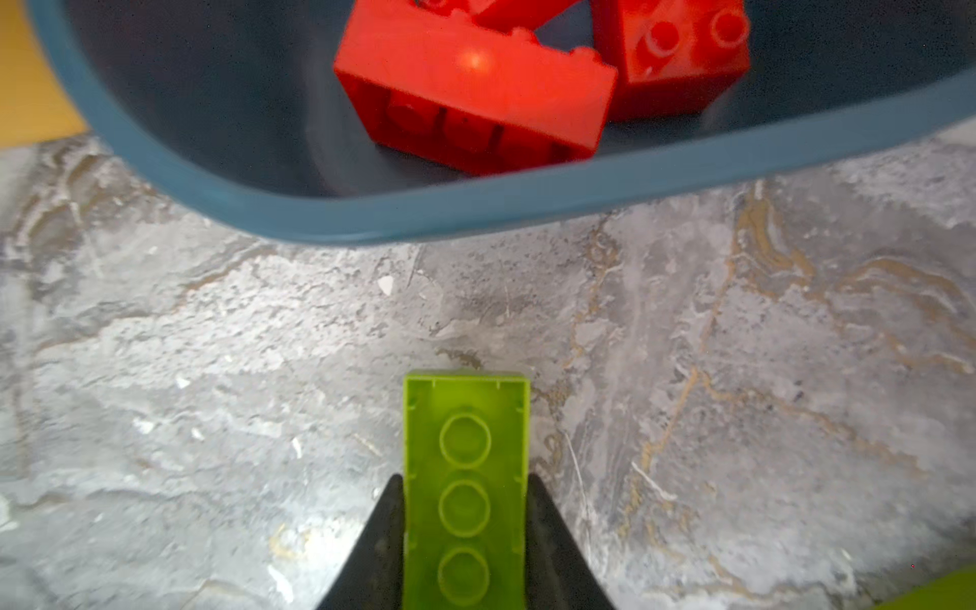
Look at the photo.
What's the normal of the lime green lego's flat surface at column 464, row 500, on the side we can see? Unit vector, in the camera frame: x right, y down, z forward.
(0.05, -0.03, -1.00)

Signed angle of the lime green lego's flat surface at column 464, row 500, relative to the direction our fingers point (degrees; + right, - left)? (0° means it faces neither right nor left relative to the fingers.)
-2

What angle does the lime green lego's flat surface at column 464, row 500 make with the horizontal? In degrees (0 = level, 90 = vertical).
2°

